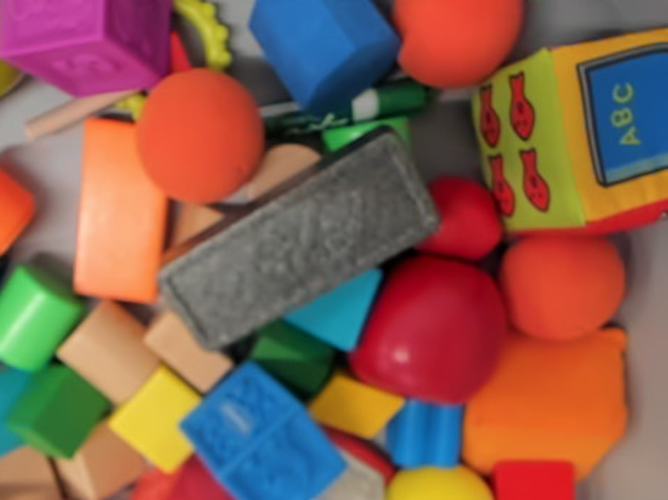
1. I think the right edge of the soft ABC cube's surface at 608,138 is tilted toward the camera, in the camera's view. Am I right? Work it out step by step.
Normal (right, down, forward): (0.25, 0.06, -0.97)
Result: no
